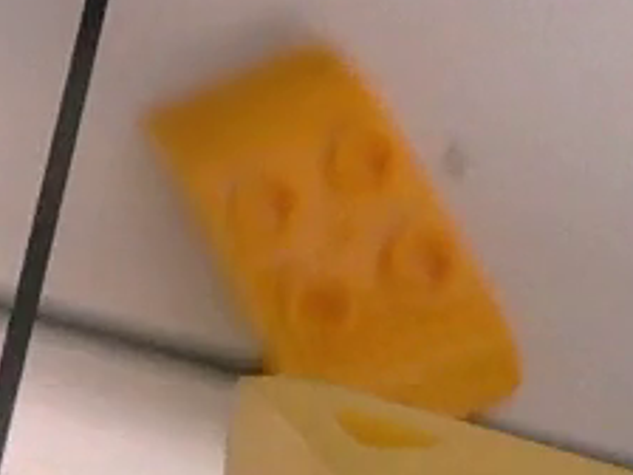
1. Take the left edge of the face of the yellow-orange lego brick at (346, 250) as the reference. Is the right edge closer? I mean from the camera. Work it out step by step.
Normal (right, down, forward): x=0.15, y=-0.13, z=-0.98
Result: nope
